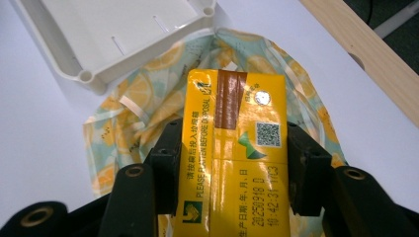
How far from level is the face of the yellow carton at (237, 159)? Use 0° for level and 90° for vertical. 4°
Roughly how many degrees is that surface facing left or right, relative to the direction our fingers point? 1° right
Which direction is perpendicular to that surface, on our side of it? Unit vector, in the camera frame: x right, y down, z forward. (0.02, -0.30, -0.95)
